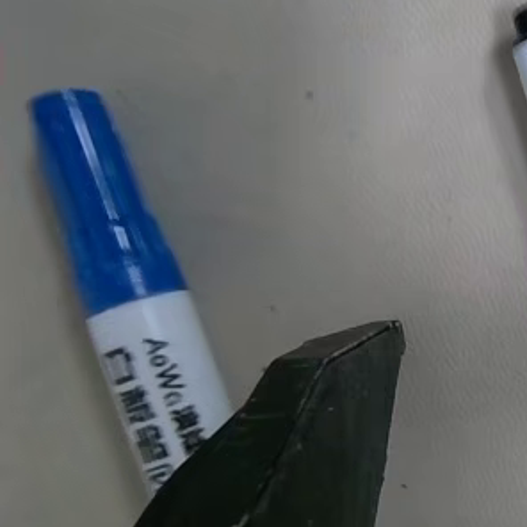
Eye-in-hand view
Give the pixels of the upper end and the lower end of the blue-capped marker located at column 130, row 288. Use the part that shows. column 58, row 90 and column 198, row 473
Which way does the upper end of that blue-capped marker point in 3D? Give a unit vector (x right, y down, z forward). [-0.32, -0.93, 0.16]
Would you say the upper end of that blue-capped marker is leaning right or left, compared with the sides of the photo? left
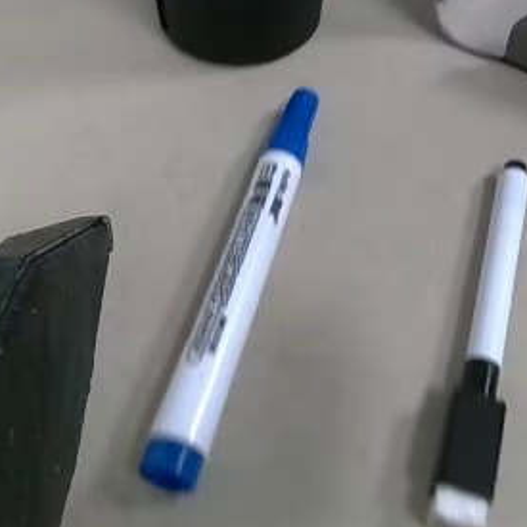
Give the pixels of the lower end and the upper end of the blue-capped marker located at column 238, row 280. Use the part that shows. column 162, row 488 and column 308, row 89
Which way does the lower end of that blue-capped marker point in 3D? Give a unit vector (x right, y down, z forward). [-0.28, 0.82, -0.50]
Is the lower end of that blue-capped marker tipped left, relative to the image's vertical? yes
